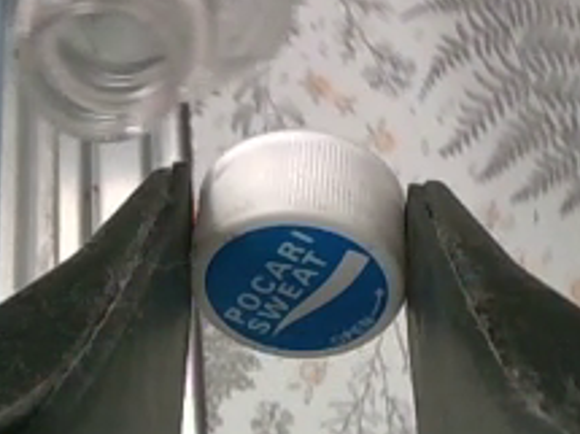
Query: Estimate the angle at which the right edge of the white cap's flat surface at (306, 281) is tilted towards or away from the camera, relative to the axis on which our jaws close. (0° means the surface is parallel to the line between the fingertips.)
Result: Towards the camera by 1°.
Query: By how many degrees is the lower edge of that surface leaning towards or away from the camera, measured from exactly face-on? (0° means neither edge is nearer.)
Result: Away from the camera by 43°.
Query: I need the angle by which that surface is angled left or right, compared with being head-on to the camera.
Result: Left by 2°.
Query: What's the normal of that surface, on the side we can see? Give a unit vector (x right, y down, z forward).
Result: [-0.04, 0.64, -0.77]
